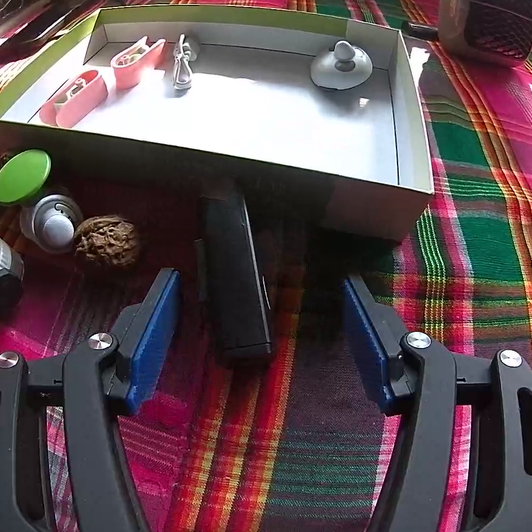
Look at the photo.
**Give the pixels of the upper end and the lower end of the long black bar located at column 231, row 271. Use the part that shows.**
column 216, row 181 and column 249, row 361

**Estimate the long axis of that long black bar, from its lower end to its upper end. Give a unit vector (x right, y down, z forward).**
[-0.21, -0.91, 0.36]

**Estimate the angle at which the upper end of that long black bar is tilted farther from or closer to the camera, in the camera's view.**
Farther by 23 deg

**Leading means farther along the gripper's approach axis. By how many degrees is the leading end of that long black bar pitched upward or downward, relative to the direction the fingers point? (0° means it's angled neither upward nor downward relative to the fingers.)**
Up by 40 deg

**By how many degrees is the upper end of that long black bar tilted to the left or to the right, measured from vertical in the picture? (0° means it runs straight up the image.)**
Left by 10 deg

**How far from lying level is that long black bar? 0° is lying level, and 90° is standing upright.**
3 deg

